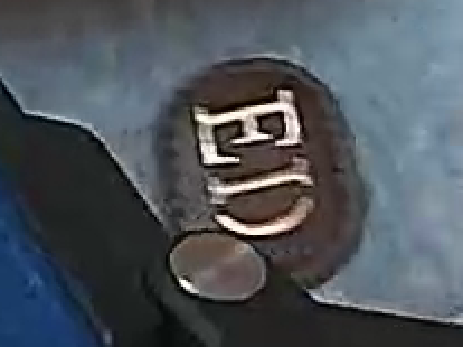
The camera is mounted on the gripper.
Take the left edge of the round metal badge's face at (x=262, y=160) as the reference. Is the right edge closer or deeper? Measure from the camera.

deeper

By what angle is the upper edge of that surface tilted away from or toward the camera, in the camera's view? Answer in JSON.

{"direction": "away", "degrees": 27}

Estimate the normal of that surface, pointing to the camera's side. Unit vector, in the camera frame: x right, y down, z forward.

x=0.14, y=-0.44, z=-0.89

